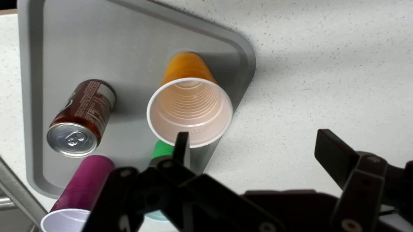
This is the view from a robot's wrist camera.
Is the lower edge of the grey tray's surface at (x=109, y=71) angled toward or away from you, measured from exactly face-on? away
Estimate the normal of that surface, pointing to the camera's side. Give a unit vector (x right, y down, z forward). [0.10, 0.58, -0.81]
